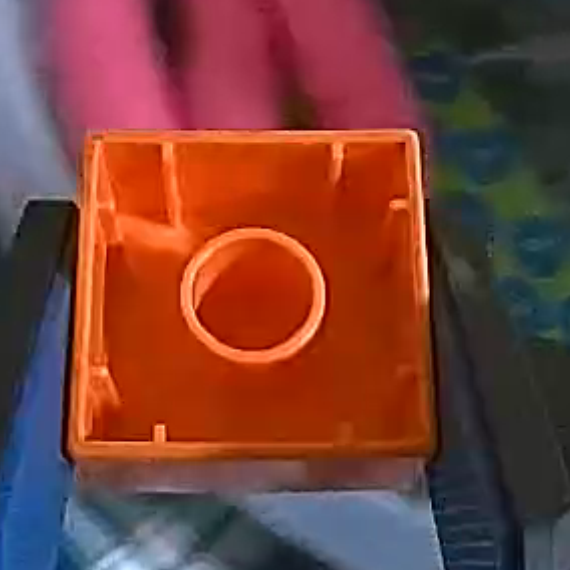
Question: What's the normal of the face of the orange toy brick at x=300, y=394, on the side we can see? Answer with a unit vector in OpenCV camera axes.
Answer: (0.00, -0.25, -0.97)

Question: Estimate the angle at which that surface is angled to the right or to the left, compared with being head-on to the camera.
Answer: To the right by 1 deg.

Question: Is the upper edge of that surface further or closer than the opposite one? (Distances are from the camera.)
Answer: Further.

